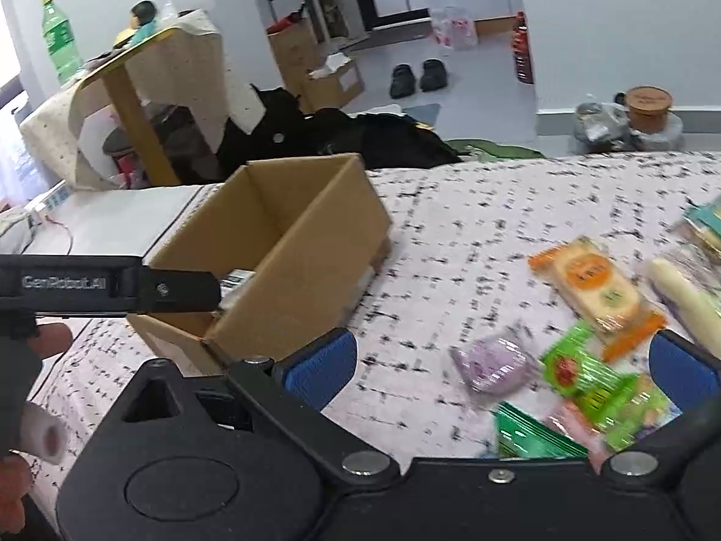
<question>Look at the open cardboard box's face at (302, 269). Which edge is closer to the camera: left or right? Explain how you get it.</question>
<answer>Normal (right, down, forward): [0.75, -0.03, -0.66]
Result: left</answer>
